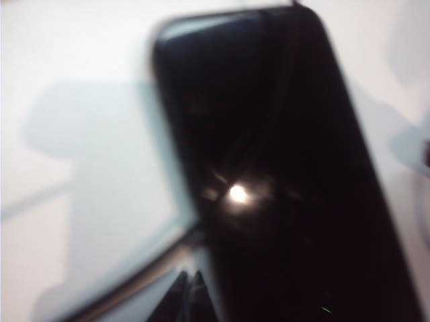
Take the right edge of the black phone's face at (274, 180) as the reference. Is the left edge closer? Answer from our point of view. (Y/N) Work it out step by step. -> Normal (right, down, forward): [0.35, -0.16, -0.92]
Result: Y
